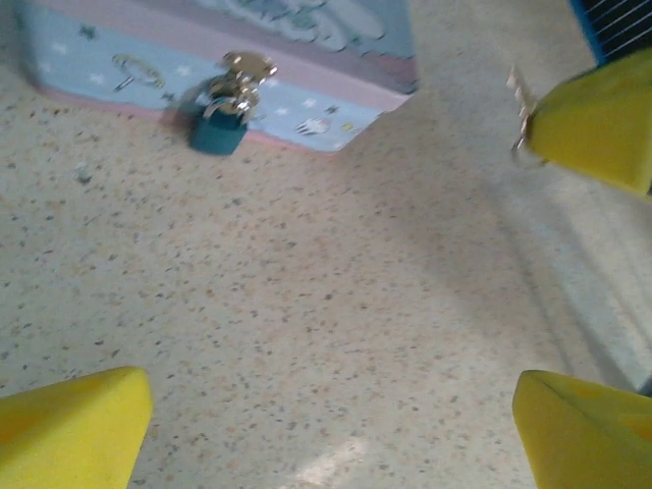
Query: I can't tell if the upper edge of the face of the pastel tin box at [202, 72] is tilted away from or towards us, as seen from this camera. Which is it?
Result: towards
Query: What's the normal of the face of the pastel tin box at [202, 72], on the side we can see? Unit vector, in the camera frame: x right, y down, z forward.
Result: (0.05, 0.97, -0.23)
